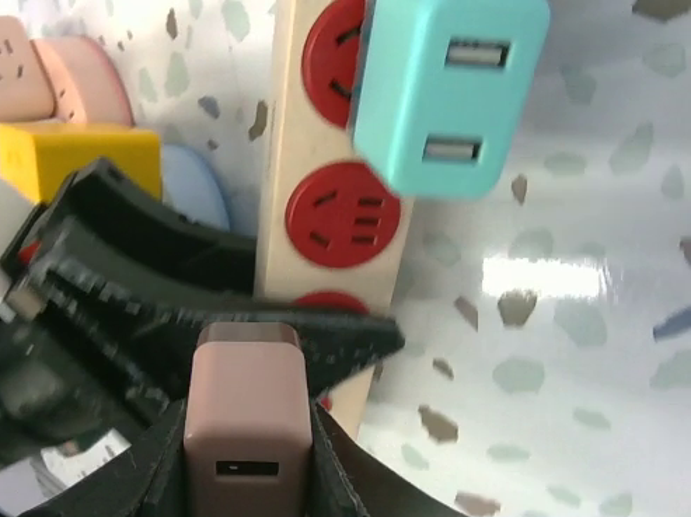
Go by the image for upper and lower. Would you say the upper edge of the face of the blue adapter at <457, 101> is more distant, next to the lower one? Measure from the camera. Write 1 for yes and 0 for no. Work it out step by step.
Normal (right, down, forward): [0.09, 0.50, -0.86]
Result: 0
